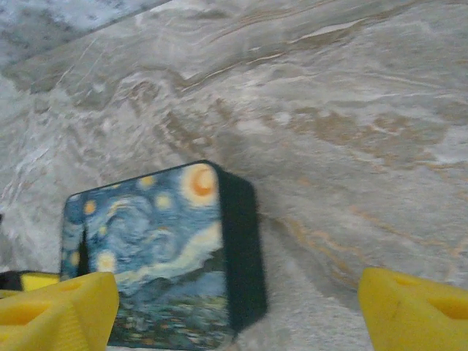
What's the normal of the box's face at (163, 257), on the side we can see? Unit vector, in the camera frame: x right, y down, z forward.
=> [-0.45, -0.18, -0.88]
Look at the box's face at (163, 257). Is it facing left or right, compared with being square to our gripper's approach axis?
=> Left
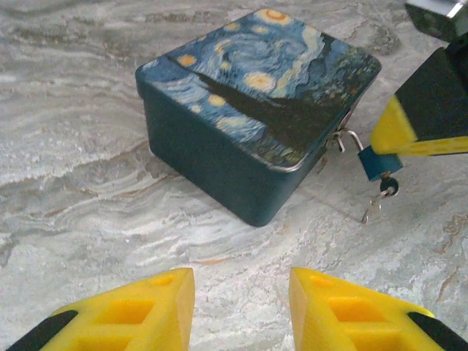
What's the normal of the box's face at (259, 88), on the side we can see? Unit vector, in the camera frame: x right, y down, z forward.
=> [0.12, -0.57, -0.81]
